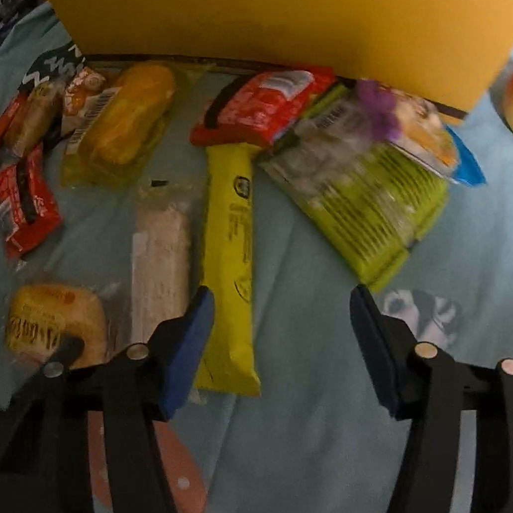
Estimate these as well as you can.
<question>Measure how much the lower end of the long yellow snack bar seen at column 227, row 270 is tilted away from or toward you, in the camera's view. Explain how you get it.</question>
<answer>Ends: lower column 232, row 396; upper column 229, row 143
Axis, upper to lower (right, down, forward): (0.02, 0.99, -0.16)
Result: 8° toward</answer>
